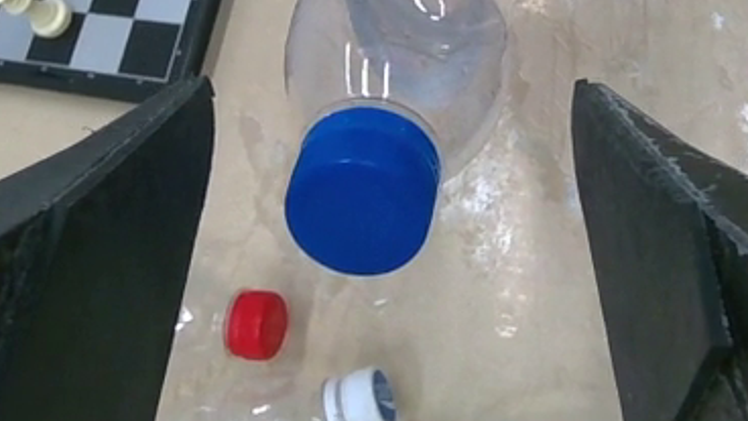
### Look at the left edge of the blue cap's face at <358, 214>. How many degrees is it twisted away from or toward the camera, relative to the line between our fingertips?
4 deg away

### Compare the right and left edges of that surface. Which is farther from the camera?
left

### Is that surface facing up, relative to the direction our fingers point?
yes

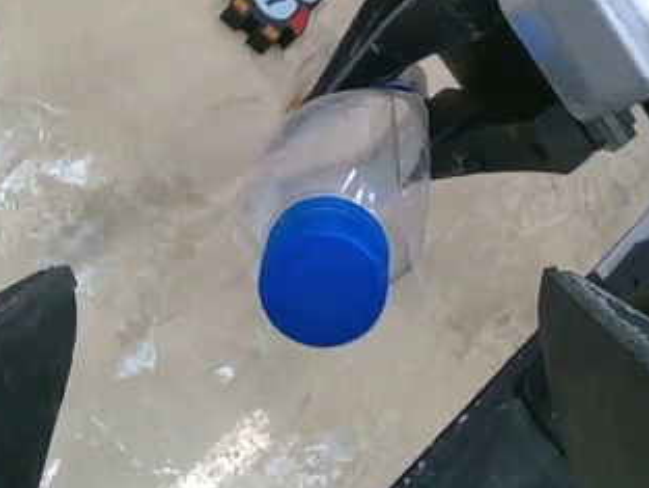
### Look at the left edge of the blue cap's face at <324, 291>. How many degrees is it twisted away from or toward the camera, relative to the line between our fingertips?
1 deg toward

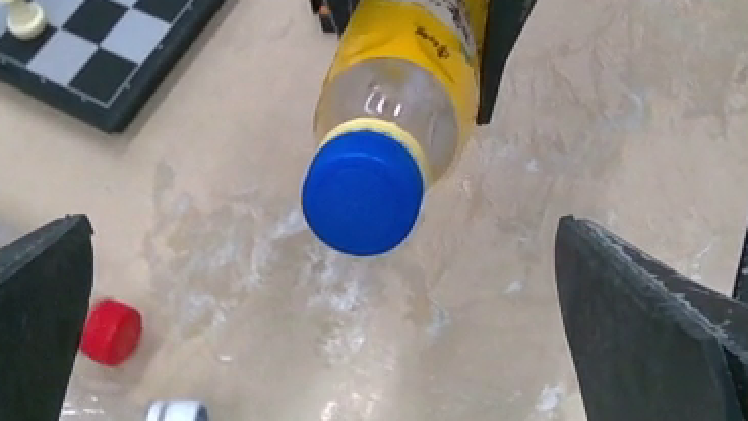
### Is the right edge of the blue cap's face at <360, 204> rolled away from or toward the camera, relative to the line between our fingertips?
toward

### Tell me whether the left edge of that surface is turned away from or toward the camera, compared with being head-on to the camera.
away

